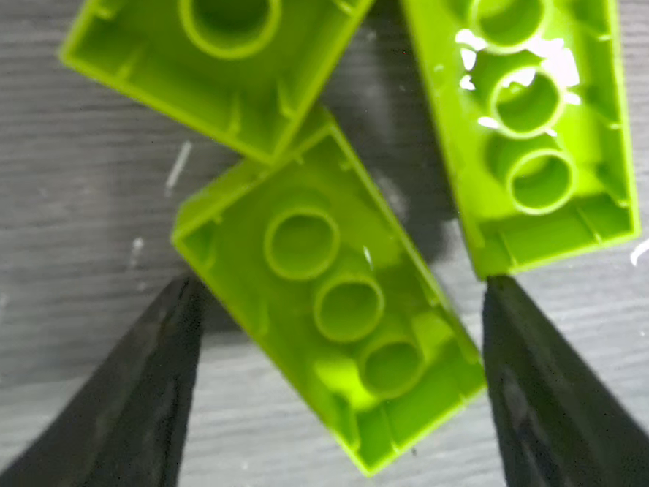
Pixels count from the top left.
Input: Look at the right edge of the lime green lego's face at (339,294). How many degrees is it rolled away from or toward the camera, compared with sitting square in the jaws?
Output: 9° away
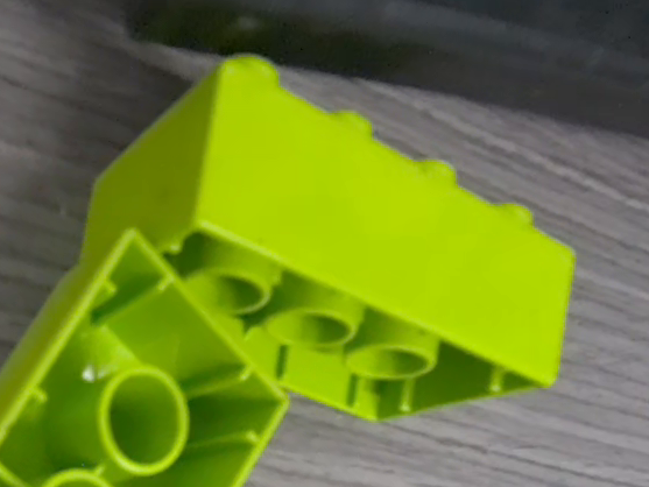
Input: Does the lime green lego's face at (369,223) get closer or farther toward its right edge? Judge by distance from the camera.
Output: farther
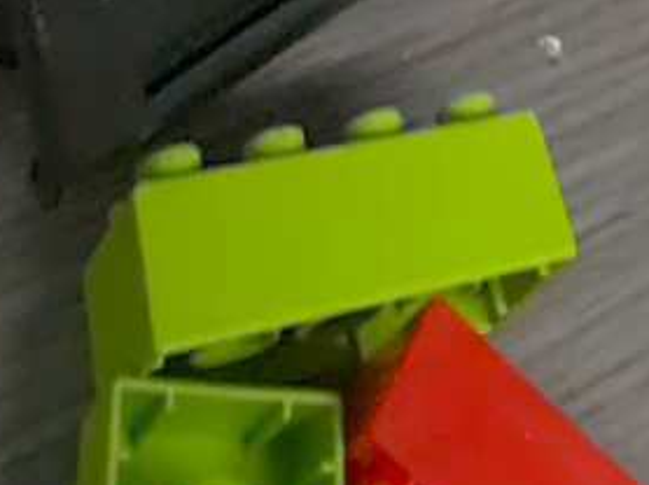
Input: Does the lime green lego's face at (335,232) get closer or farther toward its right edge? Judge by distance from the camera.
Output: farther
